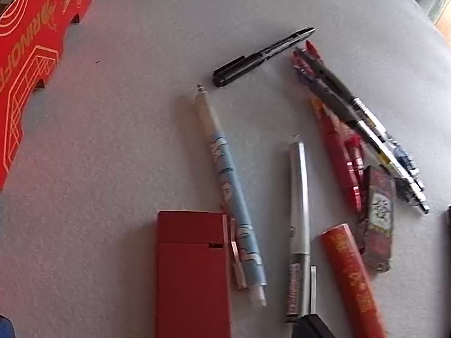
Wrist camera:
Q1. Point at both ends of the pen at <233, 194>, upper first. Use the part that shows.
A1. <196, 85> and <263, 306>

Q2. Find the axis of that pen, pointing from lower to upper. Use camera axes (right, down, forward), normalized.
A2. [-0.26, -0.82, 0.50]

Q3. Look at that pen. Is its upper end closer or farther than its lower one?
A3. Farther

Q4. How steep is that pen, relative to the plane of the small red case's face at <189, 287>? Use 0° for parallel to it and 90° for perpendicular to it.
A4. 3 degrees

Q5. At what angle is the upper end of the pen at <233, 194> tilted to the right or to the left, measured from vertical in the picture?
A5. Left by 17 degrees

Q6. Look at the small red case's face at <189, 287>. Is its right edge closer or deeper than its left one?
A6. Deeper

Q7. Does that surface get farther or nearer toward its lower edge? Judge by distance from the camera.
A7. Nearer

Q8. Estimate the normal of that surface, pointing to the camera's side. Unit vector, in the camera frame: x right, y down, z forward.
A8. [0.23, -0.52, -0.83]

